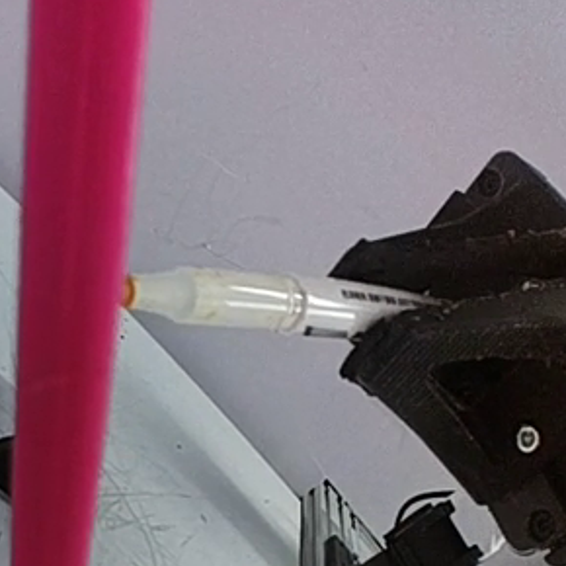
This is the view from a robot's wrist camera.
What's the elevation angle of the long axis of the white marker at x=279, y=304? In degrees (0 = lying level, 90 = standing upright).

28°.

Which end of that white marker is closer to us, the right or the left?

The left end.

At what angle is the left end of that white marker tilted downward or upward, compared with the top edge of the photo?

Upward by 3°.

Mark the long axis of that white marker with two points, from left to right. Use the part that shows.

x=125, y=299 and x=433, y=314

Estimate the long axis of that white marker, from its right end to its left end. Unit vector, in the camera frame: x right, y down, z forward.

(-0.77, -0.04, -0.64)

